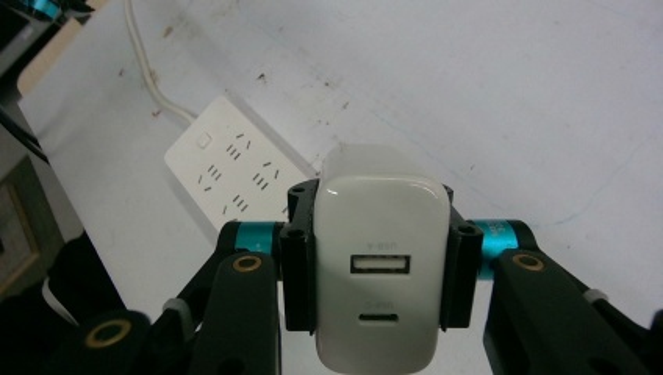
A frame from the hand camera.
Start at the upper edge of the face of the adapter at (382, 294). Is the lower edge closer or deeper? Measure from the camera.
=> deeper
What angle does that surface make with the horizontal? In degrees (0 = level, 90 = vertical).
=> 34°
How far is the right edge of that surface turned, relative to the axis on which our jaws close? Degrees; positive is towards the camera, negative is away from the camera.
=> 2
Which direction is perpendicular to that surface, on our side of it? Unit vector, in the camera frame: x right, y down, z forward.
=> x=-0.04, y=0.25, z=-0.97
